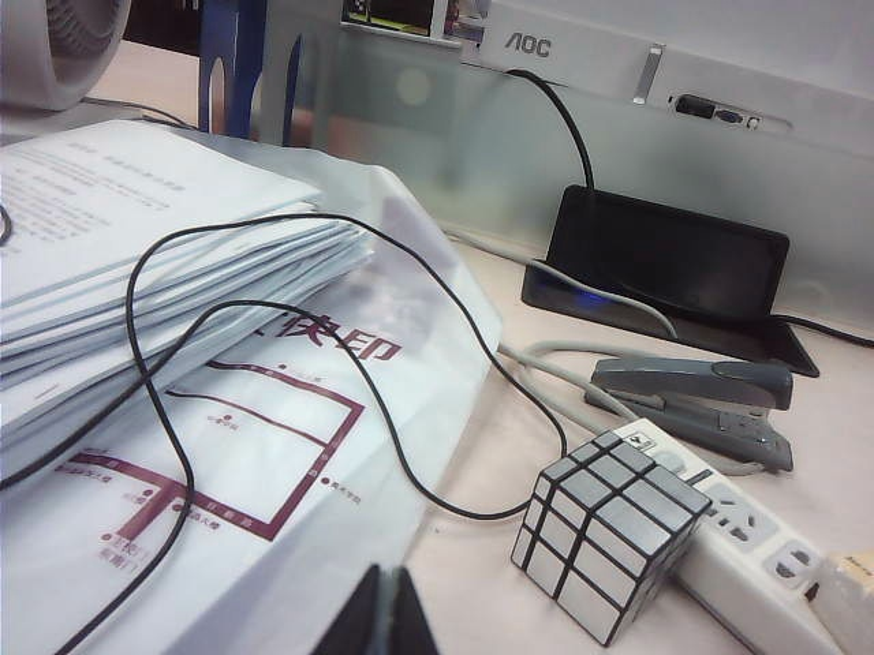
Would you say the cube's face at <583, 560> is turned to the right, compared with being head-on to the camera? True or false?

false

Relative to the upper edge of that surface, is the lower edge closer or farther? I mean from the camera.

farther

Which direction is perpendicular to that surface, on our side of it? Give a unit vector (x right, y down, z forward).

(-0.71, 0.22, -0.66)

